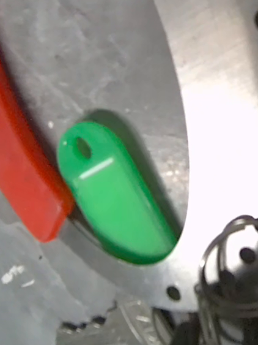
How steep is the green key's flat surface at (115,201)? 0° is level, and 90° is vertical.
1°
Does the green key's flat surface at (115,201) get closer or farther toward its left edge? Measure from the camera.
farther
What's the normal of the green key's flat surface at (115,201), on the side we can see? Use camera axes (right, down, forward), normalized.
x=-0.51, y=0.35, z=-0.78
